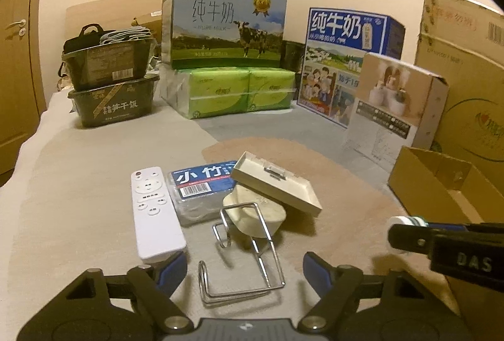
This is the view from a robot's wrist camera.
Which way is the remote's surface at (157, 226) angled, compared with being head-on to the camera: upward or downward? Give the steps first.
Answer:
Normal (right, down, forward): x=0.03, y=-0.87, z=-0.50
Result: up
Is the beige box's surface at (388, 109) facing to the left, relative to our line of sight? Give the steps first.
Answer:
Normal (right, down, forward): x=-0.85, y=0.20, z=-0.48
Result: yes
